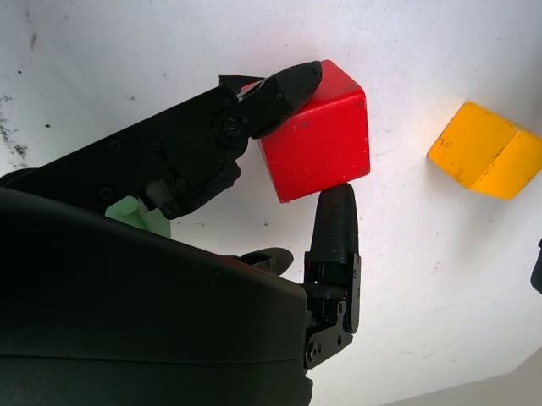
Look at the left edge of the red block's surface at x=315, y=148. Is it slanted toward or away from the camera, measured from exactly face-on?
Toward
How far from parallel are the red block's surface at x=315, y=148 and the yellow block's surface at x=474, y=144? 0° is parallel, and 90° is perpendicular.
87°
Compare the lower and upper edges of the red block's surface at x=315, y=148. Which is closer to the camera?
Upper
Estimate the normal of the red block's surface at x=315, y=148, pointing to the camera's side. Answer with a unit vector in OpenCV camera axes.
(0.23, 0.59, -0.77)
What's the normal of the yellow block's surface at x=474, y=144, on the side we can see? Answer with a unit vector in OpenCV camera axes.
(-0.90, -0.12, -0.42)
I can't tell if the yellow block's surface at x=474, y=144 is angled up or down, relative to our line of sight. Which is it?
Up
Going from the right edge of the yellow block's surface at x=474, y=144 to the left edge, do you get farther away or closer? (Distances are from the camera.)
Farther away
